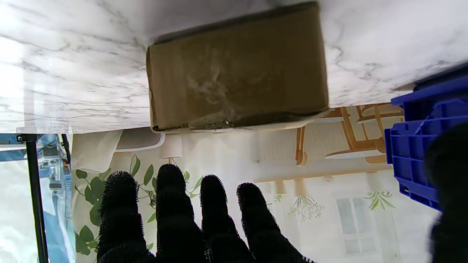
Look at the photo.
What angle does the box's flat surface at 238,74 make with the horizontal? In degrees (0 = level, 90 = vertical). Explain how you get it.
Normal (right, down, forward): x=-0.23, y=0.09, z=-0.97
Up: x=0.09, y=1.00, z=-0.04
Result: 84 deg
